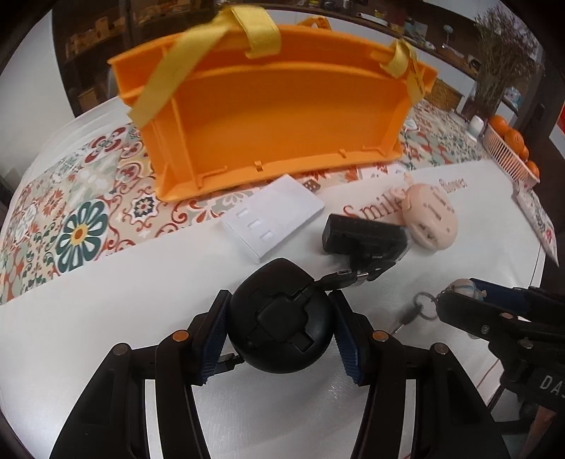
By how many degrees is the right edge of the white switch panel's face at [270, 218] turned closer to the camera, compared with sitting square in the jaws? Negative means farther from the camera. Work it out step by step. Normal (right, down, forward): (0.08, -0.53, -0.85)
Line between the fingertips: (1.00, 0.01, 0.02)
Result: -3
